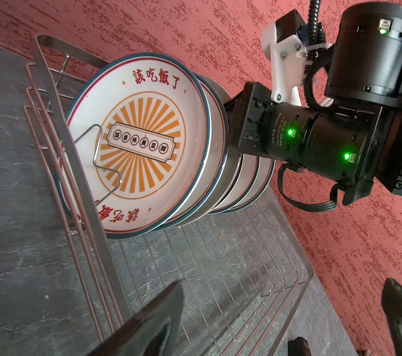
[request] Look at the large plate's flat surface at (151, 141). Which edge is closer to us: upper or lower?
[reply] lower
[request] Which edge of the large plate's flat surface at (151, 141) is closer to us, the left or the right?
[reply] right
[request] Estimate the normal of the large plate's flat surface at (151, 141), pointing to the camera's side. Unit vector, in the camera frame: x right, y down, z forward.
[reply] (-0.54, -0.17, -0.82)
